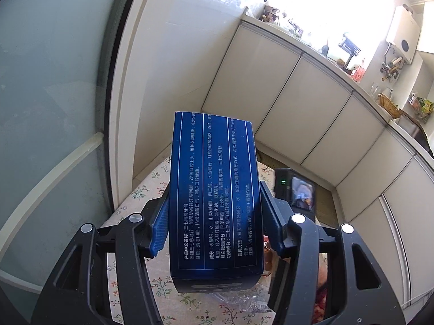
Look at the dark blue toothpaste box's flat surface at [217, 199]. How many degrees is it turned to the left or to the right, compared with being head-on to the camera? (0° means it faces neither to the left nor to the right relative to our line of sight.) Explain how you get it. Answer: Normal (right, down, forward): (0.16, -0.37, -0.92)
Result: 10 degrees right.
